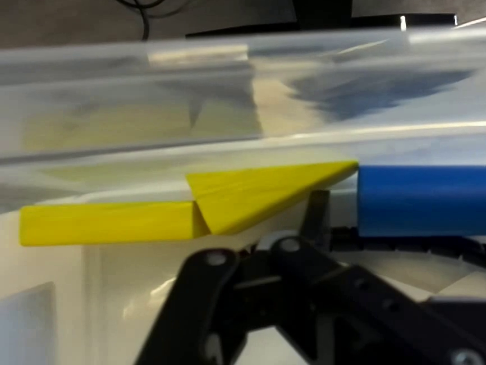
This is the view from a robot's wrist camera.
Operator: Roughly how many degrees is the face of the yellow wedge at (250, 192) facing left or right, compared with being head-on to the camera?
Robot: 5° left.
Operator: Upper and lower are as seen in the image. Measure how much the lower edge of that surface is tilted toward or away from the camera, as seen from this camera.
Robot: 6° away from the camera.
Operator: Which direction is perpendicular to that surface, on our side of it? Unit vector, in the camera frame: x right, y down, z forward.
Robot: x=-0.11, y=0.07, z=-0.99
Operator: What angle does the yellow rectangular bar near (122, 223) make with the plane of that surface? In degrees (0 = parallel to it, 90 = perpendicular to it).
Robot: 6°.
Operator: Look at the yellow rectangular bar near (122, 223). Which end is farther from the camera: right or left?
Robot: The left end.
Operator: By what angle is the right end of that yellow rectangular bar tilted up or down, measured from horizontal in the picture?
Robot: 1° up.
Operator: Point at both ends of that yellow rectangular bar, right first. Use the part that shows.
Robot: (208, 221) and (19, 225)
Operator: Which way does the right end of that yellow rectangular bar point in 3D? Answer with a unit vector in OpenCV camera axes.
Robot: x=0.98, y=-0.01, z=-0.21
